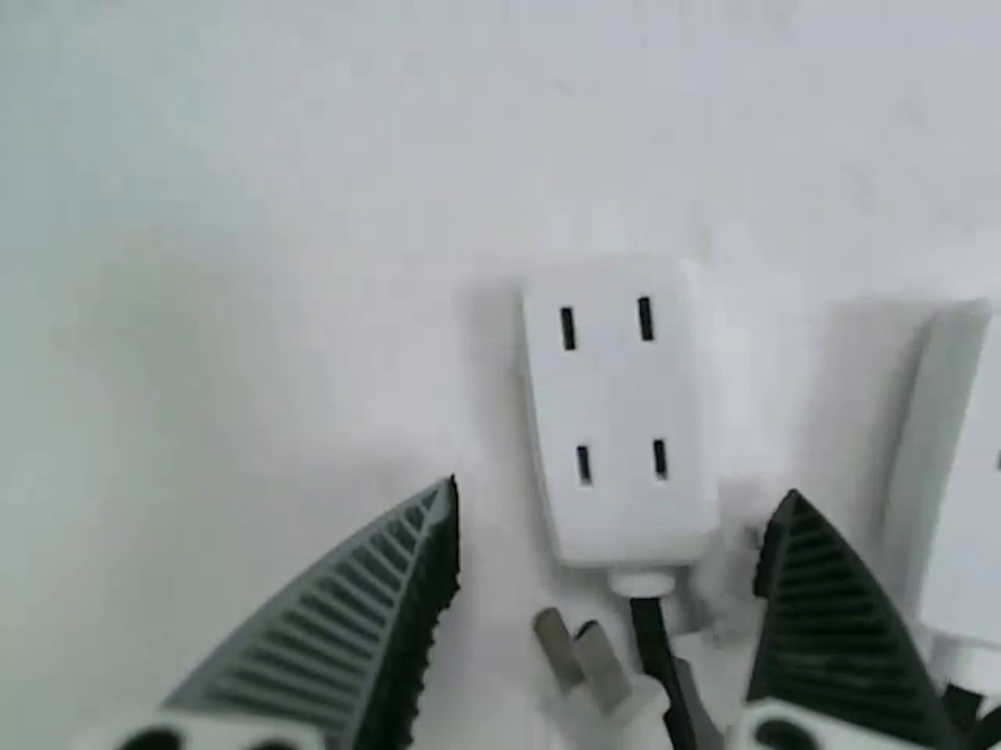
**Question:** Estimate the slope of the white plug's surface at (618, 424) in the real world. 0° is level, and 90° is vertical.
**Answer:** 3 degrees.

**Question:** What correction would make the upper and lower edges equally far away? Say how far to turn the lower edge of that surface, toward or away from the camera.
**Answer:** Turn it 7 degrees toward the camera.

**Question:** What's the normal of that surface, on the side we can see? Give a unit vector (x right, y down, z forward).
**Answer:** [-0.22, 0.06, -0.97]

